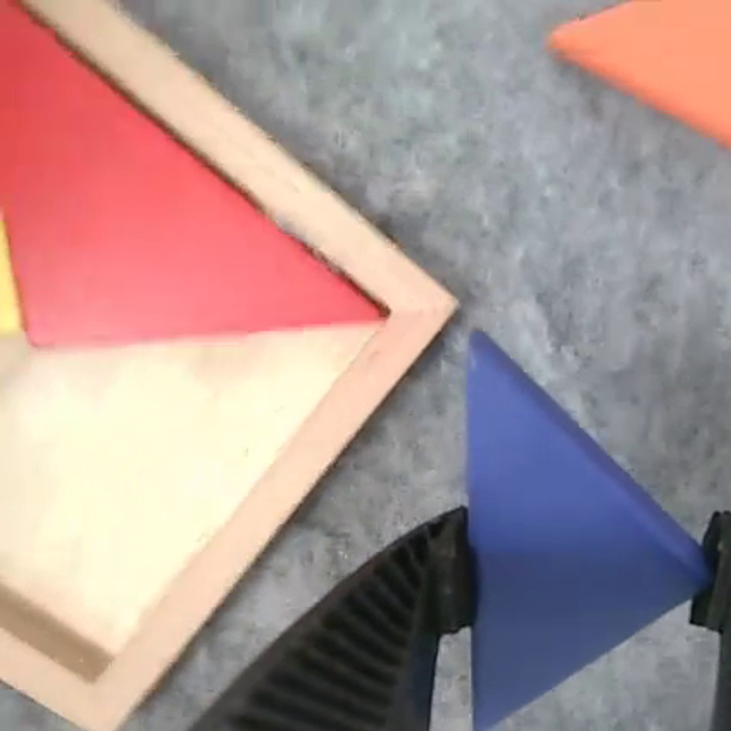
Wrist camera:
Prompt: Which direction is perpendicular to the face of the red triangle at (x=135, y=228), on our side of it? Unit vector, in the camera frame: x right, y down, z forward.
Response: (-0.06, 0.07, -1.00)

